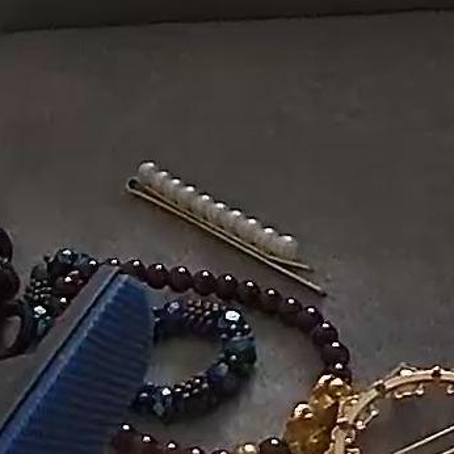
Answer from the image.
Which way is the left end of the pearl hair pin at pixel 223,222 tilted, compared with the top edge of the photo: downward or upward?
up
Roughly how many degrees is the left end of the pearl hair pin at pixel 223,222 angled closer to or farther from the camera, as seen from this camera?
40° farther
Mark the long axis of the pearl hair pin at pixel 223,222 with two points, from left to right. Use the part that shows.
132,171 and 315,270
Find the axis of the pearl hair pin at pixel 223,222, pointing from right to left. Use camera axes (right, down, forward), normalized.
x=-0.69, y=-0.36, z=0.63
